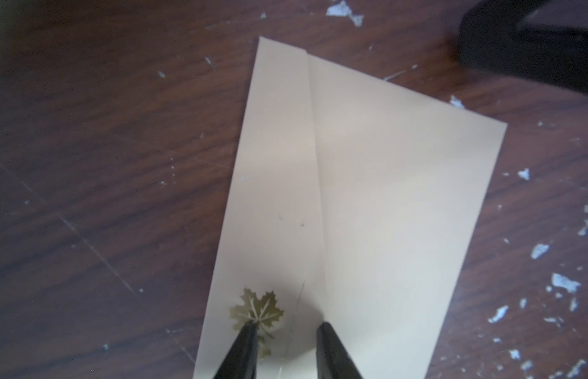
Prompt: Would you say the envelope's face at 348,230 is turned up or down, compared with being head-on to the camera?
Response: Down

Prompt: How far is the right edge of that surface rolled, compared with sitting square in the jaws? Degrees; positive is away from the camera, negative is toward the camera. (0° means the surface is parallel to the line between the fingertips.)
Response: 4

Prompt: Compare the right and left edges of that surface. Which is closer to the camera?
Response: The left edge

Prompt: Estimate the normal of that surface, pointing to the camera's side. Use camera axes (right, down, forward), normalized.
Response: [0.12, 0.09, -0.99]

